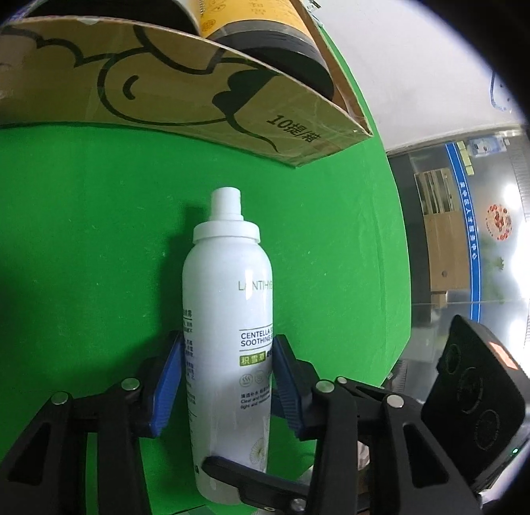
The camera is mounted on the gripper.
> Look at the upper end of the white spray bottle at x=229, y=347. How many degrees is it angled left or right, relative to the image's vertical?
left by 1 degree
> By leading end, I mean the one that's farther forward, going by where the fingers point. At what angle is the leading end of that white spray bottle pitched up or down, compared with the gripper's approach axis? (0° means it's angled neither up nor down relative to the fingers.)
up by 72 degrees
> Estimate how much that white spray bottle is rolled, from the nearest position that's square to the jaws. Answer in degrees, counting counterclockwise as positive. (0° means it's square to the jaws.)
1
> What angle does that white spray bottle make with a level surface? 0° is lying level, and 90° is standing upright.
0 degrees
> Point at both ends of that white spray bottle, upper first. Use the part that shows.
x=227, y=187 and x=230, y=504
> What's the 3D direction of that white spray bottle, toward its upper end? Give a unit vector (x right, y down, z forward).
[-0.03, -0.99, 0.11]
